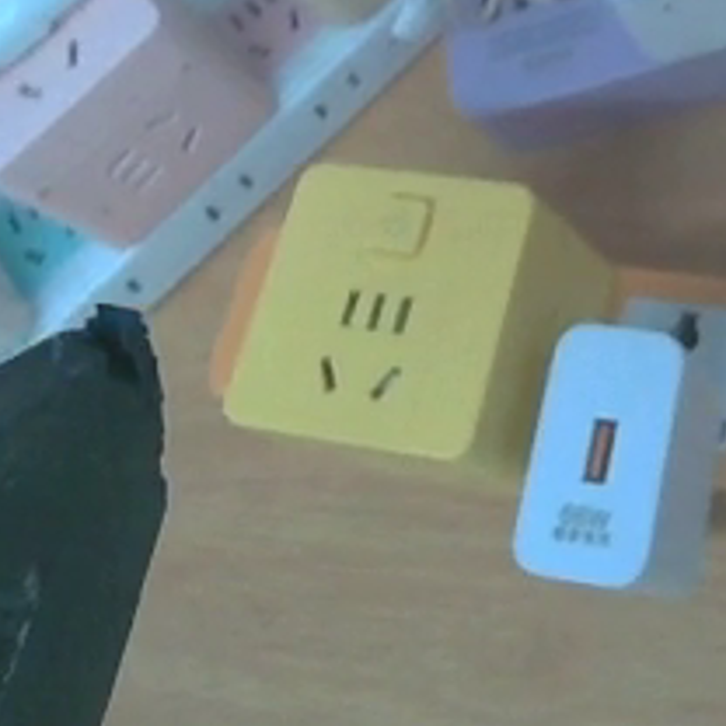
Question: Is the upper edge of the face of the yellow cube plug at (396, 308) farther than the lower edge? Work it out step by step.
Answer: Normal (right, down, forward): (-0.45, -0.24, -0.86)
Result: Yes.

